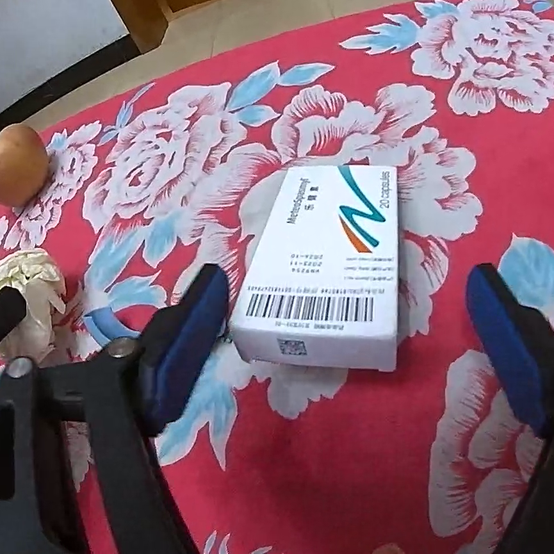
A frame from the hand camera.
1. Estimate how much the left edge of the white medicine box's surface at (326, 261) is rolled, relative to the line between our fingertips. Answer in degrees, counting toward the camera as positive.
-5
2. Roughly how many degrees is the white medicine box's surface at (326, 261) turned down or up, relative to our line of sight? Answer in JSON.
{"direction": "up", "degrees": 45}
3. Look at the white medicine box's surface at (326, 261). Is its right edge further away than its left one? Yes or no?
No.
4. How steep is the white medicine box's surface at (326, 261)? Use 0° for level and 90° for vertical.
20°.
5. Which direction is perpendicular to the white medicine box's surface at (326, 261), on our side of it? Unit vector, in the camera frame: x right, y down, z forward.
x=-0.19, y=-0.67, z=-0.72
